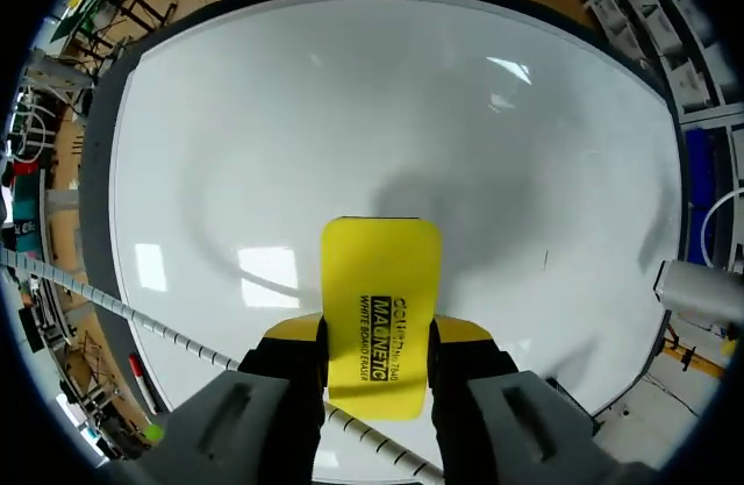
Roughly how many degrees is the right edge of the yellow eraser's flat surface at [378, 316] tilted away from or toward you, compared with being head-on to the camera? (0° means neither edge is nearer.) Toward me by 1 degree
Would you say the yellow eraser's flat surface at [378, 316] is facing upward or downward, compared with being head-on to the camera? Downward
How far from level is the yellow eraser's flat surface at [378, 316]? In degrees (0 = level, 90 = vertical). 5 degrees
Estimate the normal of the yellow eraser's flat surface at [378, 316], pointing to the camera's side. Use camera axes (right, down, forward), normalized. x=-0.05, y=0.09, z=-0.99
